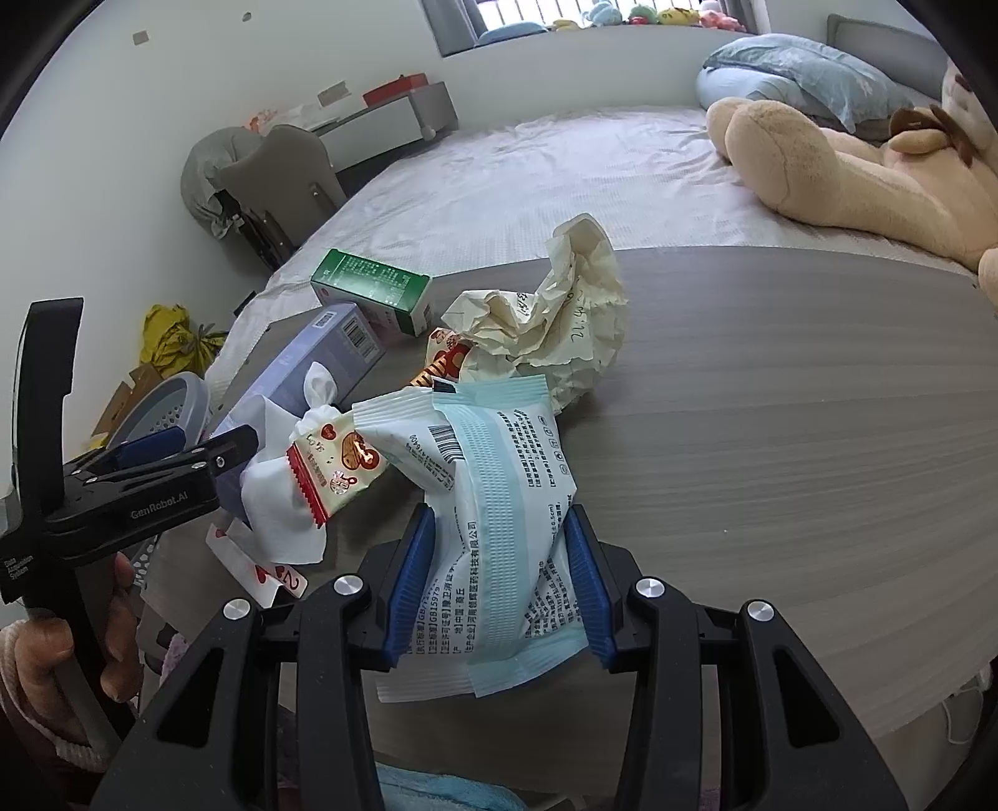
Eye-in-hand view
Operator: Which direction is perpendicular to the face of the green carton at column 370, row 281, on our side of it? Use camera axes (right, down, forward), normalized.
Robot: [0.09, -0.22, -0.97]
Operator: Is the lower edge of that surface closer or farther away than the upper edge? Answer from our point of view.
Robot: Closer
